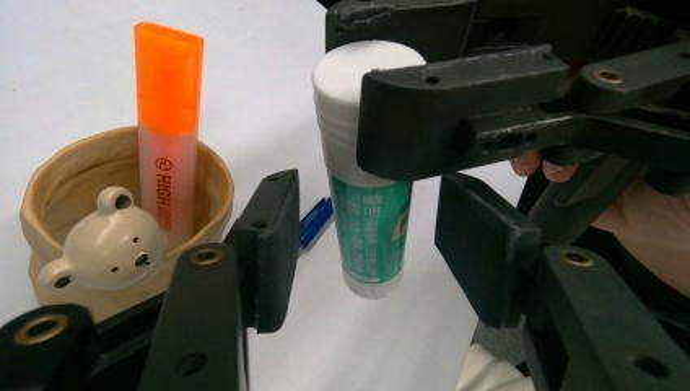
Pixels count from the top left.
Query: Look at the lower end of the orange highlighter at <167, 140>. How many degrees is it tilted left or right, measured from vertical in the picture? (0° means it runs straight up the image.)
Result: 0 degrees
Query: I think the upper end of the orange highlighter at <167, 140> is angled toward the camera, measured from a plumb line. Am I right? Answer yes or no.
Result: No
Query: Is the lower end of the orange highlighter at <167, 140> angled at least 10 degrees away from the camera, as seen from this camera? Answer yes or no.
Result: Yes
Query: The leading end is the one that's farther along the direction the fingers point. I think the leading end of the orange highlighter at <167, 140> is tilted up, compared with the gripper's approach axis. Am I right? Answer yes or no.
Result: No
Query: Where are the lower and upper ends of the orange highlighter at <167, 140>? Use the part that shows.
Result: <168, 246> and <166, 25>
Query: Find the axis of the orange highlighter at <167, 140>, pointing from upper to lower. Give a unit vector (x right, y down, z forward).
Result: x=-0.28, y=0.76, z=0.58
